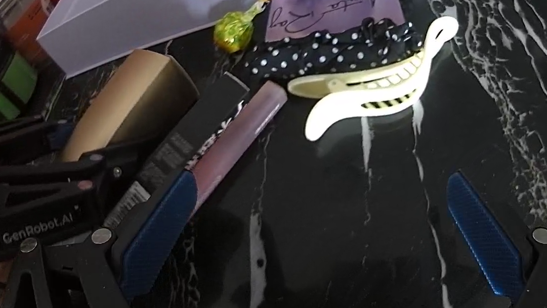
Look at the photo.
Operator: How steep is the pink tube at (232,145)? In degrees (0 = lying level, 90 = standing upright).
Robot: 5 deg
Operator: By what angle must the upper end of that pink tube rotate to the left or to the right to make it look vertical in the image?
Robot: Turn it 38 deg left
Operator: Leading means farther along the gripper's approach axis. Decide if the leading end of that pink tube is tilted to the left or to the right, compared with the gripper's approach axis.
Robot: Right
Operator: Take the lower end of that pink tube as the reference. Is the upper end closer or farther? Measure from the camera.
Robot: Farther
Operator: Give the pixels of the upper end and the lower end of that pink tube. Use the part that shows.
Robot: (280,86) and (185,205)
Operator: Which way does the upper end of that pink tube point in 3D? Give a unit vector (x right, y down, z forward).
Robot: (0.57, -0.78, 0.26)
